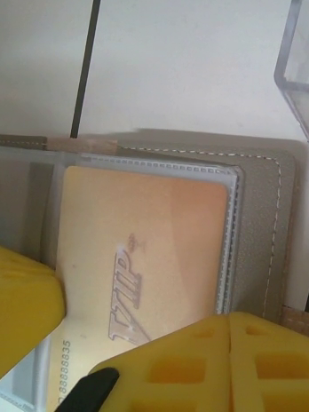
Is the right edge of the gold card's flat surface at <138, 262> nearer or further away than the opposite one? Nearer
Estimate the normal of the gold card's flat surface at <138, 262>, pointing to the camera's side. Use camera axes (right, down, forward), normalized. x=-0.57, y=-0.01, z=-0.82
